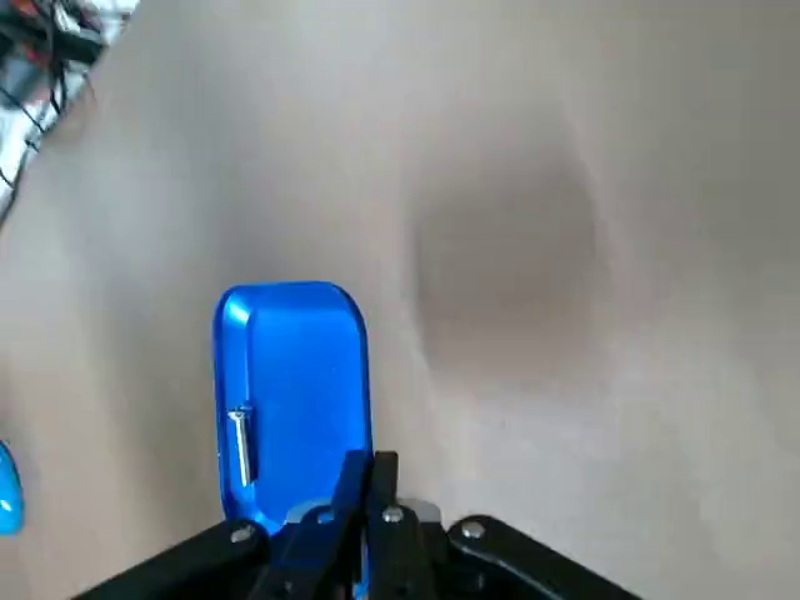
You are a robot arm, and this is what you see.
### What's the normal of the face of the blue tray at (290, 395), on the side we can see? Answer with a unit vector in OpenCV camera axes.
(-0.26, 0.05, -0.96)

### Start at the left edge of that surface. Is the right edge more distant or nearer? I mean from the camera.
Nearer

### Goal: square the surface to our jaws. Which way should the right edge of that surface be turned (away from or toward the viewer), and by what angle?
Turn it 15° away from the viewer

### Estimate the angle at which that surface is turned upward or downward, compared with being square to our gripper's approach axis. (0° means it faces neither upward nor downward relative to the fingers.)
3° up

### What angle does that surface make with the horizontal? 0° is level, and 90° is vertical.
19°

